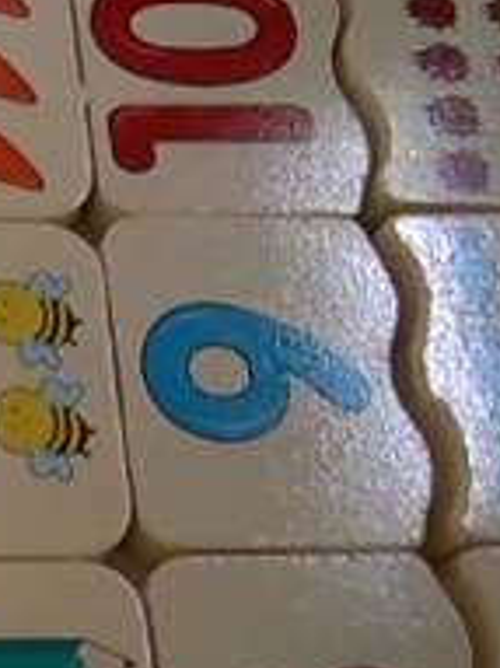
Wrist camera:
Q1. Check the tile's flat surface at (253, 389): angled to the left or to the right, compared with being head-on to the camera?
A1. Right

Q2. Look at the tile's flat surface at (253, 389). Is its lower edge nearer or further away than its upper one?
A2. Nearer

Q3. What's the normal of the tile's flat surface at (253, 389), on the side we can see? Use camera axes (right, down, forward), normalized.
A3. [0.36, -0.51, -0.78]

